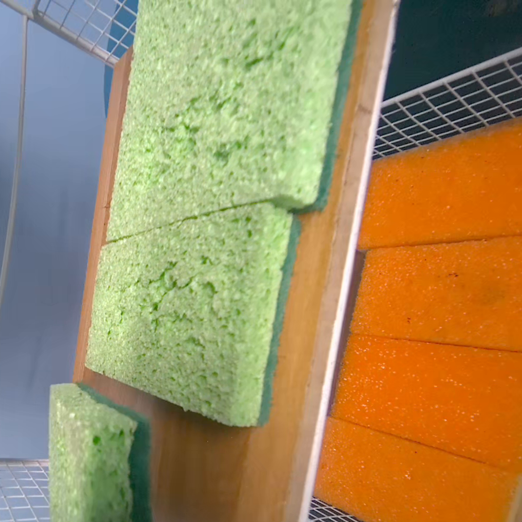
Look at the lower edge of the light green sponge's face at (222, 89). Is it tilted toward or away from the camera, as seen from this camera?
Toward the camera.
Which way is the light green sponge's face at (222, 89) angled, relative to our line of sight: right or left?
Left.
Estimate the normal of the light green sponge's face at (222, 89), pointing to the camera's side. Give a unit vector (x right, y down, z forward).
[-0.60, -0.23, -0.77]
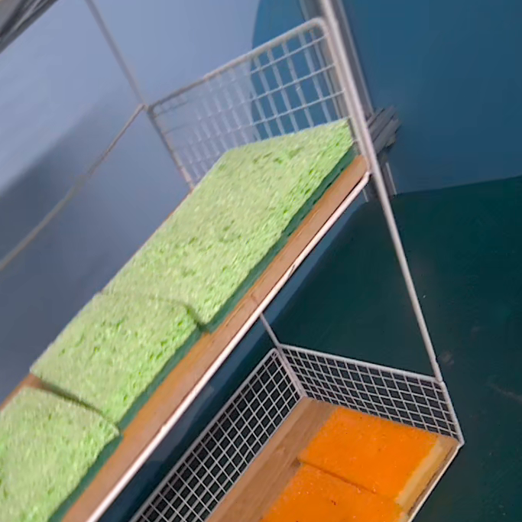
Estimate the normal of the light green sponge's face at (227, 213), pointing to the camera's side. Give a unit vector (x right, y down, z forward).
[-0.47, -0.77, -0.43]
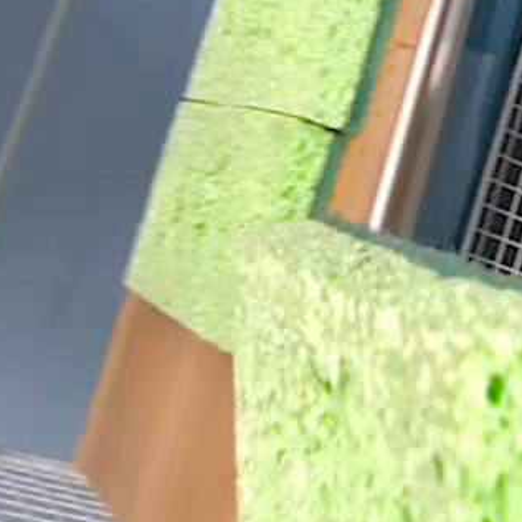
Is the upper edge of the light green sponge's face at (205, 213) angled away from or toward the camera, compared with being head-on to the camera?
Away from the camera.
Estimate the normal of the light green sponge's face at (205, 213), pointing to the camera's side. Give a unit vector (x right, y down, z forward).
[-0.88, -0.22, -0.41]
